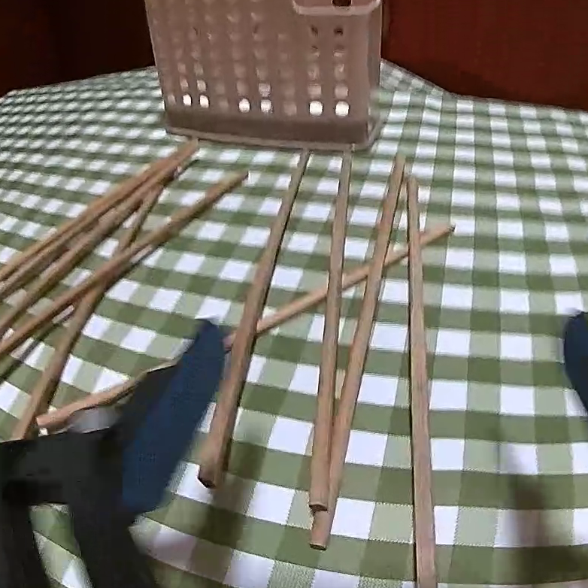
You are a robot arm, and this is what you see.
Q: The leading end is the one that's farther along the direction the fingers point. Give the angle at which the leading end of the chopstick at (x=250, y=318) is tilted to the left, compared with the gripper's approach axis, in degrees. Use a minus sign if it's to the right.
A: -1
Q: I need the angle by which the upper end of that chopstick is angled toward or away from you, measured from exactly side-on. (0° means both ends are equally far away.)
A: 43 deg away.
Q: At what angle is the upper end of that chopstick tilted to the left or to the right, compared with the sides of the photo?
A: 16 deg right.
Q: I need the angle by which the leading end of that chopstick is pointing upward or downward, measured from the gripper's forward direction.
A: 21 deg up.
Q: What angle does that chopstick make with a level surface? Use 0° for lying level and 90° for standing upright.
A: 1 deg.
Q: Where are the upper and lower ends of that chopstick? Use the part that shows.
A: (x=305, y=150) and (x=207, y=486)
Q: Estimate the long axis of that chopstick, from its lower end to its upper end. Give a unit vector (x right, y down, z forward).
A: x=0.18, y=-0.73, z=0.66
